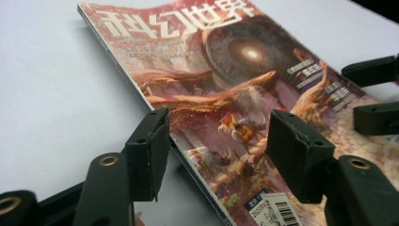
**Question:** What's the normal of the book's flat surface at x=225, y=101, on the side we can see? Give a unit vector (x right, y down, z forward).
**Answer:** x=0.18, y=-0.58, z=-0.79

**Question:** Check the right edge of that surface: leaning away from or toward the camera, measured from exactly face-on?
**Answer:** Away from the camera

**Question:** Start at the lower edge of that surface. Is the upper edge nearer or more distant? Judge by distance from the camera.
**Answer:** More distant

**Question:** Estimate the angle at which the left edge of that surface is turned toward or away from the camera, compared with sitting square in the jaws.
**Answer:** 11 degrees toward the camera

